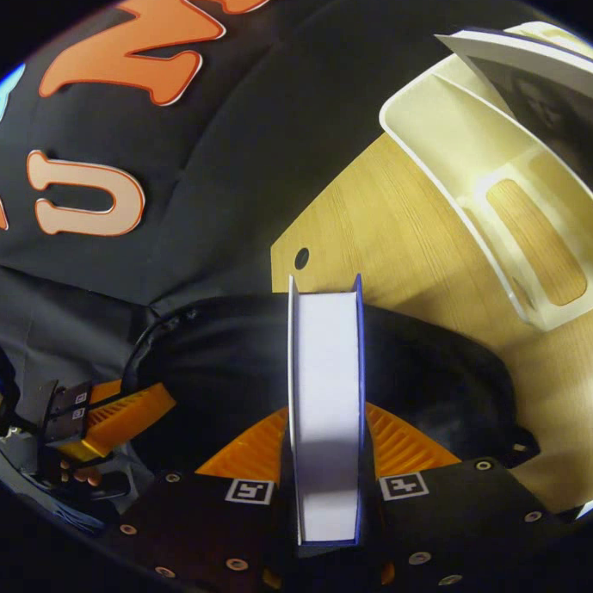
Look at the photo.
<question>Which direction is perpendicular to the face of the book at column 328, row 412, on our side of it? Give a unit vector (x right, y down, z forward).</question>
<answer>(-0.06, -0.32, -0.95)</answer>
